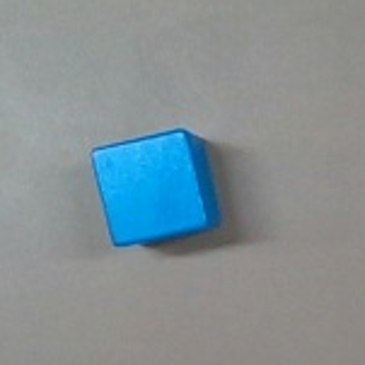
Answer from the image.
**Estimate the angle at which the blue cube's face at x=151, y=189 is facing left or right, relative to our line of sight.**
11° left

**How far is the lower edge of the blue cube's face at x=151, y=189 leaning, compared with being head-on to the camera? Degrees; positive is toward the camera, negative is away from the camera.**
1

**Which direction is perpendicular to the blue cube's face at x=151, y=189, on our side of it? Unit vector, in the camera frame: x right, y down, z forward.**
x=-0.17, y=-0.02, z=-0.99

